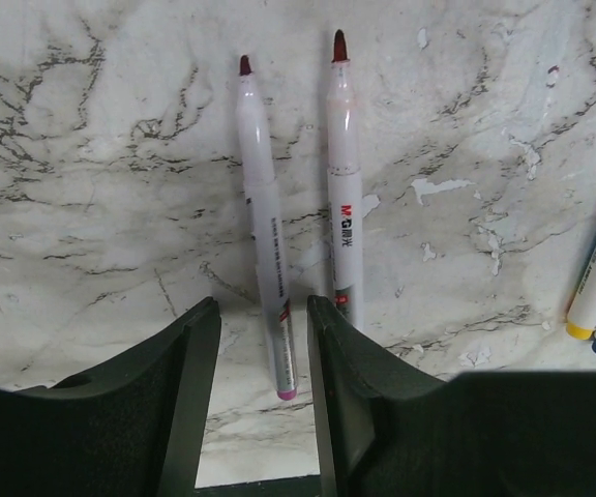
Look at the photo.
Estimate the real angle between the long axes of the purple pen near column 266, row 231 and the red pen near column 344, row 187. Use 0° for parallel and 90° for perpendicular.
5°
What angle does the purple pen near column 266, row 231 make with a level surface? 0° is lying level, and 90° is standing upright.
3°
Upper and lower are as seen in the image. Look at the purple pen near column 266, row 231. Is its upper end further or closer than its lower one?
closer
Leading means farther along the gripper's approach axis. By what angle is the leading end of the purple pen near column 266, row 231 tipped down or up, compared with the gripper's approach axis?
up by 72°
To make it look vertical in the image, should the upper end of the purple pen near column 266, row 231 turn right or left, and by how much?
turn it right by 7°
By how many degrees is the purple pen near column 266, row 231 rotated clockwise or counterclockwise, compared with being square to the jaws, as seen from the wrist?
counterclockwise by 6°
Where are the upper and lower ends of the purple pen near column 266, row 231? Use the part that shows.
column 243, row 55 and column 289, row 400
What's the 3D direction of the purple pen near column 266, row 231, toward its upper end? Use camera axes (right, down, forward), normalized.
x=-0.07, y=-0.85, z=-0.53
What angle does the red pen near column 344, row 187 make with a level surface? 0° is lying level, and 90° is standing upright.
1°
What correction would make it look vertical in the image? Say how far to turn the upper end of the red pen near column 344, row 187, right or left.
turn it right by 3°
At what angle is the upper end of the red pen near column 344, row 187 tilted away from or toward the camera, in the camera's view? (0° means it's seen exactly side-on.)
toward by 32°
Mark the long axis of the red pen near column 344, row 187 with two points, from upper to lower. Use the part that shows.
column 337, row 30 and column 351, row 329
